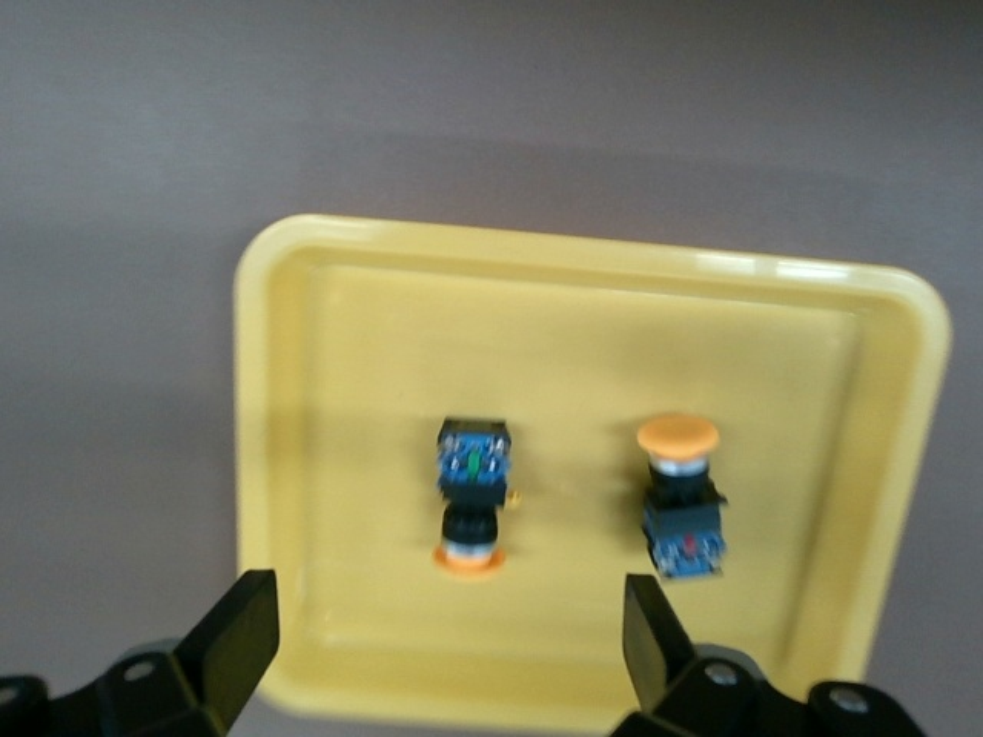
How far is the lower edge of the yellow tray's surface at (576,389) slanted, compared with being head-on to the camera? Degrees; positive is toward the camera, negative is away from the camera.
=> -15
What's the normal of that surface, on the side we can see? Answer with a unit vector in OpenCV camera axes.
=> x=0.00, y=0.22, z=-0.97
